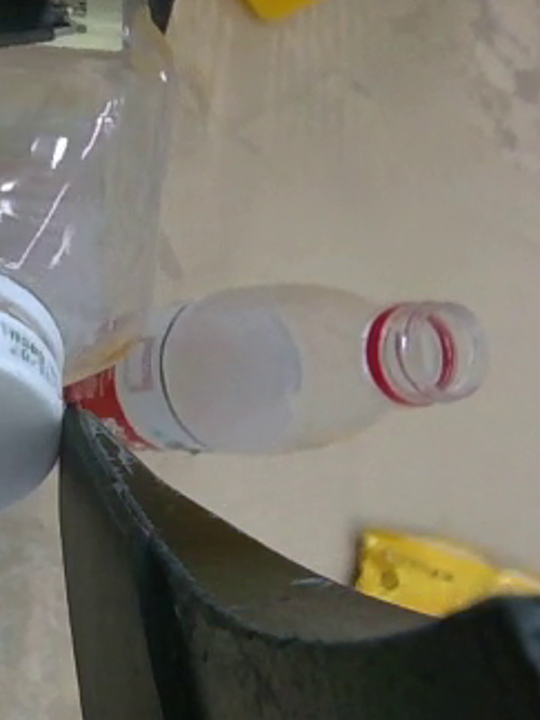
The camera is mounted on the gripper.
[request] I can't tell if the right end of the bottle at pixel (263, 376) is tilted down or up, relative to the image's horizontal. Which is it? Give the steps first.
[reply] Ends: right (484, 338); left (70, 409)
Result: Up.
